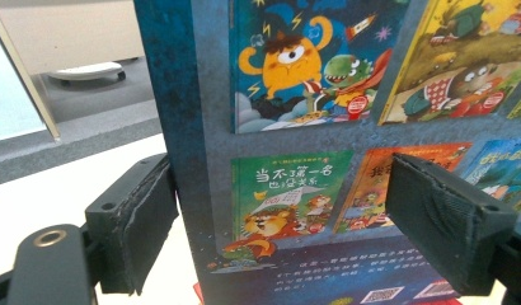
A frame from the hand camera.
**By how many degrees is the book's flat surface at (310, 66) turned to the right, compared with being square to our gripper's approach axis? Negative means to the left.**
10

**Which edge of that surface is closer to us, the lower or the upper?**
the upper edge

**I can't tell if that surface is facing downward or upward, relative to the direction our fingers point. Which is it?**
downward

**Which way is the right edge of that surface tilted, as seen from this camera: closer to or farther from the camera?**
farther from the camera

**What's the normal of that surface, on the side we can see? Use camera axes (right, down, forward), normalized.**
x=0.19, y=0.59, z=-0.79

